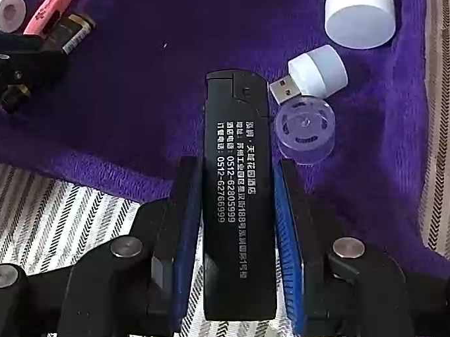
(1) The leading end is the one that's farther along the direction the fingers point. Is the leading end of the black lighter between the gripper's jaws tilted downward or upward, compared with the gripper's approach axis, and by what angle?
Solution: Upward by 47 degrees.
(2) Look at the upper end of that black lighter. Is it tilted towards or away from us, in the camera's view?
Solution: Away from us.
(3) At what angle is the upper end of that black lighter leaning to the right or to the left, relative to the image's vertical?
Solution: 0 degrees.
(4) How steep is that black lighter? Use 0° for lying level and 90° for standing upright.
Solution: 6 degrees.
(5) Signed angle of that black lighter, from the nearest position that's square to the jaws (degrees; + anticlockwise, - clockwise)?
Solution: 0
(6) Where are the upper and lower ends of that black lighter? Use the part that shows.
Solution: (x=238, y=70) and (x=239, y=320)
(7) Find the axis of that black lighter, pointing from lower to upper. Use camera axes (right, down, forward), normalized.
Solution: [0.01, -0.97, 0.24]
